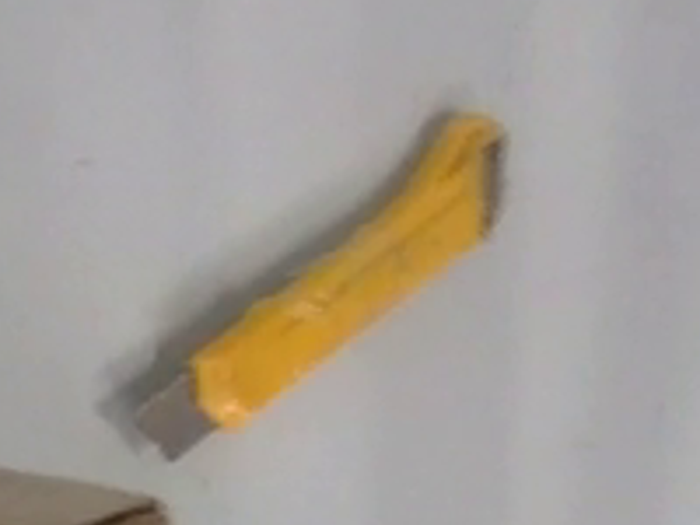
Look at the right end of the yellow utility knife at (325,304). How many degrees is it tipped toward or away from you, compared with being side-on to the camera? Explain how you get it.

Ends: right (518,147); left (155,443)
Axis, left to right (right, down, forward): x=0.53, y=-0.44, z=0.73
Result: away by 46°

